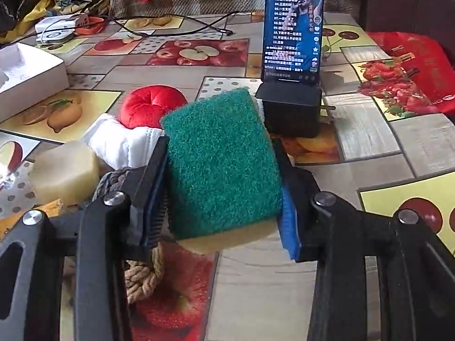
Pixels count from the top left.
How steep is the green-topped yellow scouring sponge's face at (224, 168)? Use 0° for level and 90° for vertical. 26 degrees
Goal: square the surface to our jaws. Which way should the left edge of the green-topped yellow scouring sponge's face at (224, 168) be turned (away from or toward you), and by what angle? Turn it 11 degrees toward me
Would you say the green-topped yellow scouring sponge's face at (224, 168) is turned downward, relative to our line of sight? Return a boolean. False
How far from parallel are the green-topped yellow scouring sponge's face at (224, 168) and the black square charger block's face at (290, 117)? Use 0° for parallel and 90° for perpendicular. 59 degrees
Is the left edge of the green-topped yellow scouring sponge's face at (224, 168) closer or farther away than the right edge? Farther away
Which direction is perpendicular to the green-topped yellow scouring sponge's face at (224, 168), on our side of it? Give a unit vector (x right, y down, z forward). [-0.17, -0.33, -0.93]
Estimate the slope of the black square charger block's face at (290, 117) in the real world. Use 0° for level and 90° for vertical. 85 degrees
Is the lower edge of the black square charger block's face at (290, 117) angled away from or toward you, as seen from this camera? Away
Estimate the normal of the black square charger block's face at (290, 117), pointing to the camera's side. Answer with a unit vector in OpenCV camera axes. [-0.29, 0.62, -0.73]
